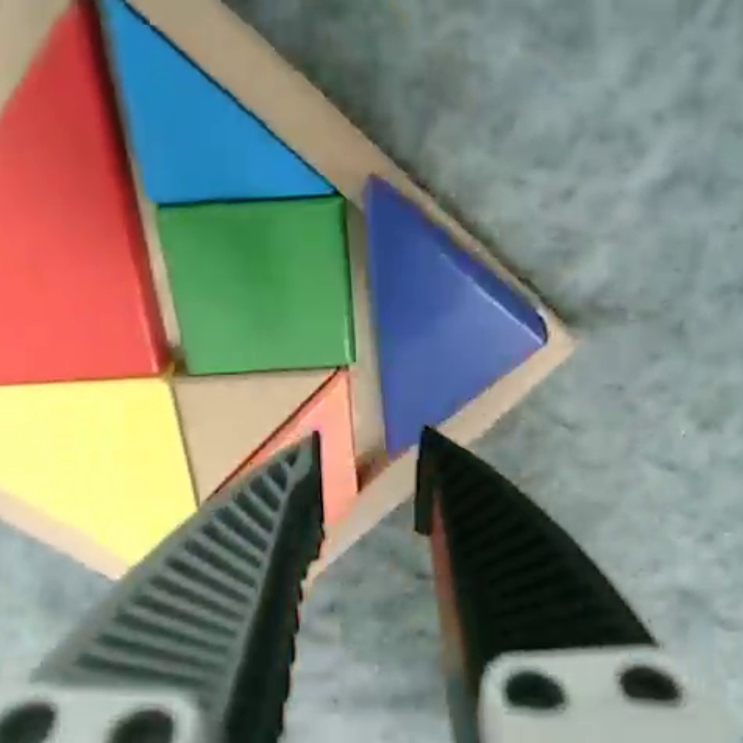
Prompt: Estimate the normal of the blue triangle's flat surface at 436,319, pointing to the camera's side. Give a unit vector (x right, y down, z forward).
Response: [-0.05, 0.52, -0.85]

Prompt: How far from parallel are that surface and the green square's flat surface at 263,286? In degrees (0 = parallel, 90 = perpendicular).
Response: 3 degrees

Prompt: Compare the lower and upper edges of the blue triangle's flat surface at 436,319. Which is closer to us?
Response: Upper

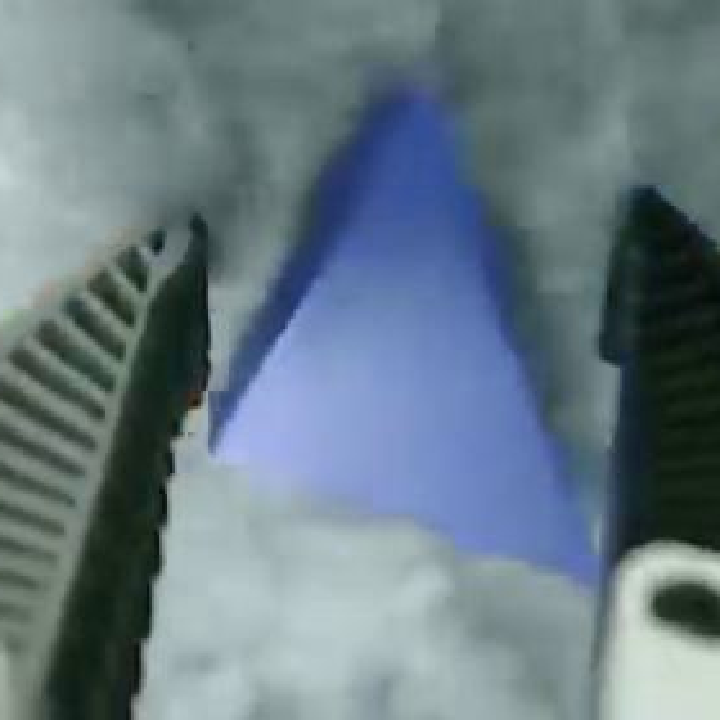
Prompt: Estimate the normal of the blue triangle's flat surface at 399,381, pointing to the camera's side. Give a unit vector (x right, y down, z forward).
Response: [0.09, 0.62, -0.78]

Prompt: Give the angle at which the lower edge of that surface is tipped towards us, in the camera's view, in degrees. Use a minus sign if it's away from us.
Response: -39

